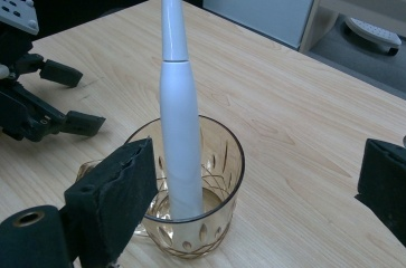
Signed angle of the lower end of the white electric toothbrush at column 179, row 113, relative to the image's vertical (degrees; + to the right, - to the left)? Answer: 4
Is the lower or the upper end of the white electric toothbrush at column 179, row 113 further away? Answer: The lower end.
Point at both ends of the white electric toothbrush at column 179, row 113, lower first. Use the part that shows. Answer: column 186, row 218 and column 171, row 0
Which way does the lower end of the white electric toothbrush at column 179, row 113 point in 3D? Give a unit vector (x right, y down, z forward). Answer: x=0.03, y=0.94, z=0.33
